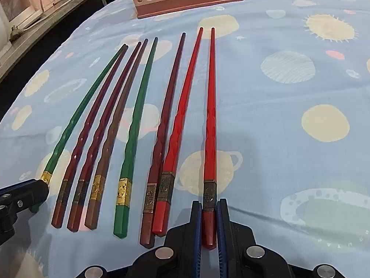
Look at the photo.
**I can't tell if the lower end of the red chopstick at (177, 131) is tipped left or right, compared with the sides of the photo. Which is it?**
left

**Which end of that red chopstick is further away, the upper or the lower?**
the upper end

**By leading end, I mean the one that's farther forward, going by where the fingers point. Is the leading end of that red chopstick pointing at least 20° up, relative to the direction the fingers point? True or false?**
true

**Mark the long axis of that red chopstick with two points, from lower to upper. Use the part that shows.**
(158, 235) and (201, 27)

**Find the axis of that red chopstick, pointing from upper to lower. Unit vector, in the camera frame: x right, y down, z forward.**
(-0.14, 0.80, -0.58)

